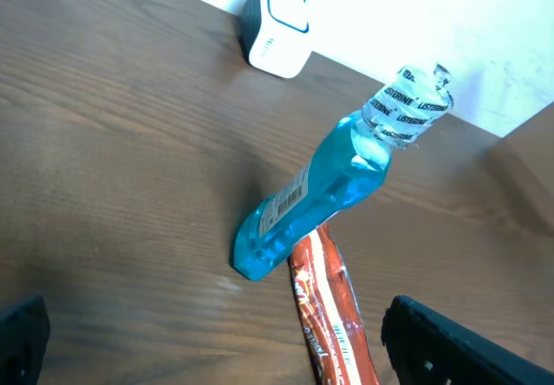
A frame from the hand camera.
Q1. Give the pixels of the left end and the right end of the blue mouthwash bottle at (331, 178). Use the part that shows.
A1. (235, 268) and (446, 70)

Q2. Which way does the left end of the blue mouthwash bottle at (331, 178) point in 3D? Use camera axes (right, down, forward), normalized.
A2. [-0.58, 0.62, 0.53]

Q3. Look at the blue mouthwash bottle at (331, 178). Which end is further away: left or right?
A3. the left end

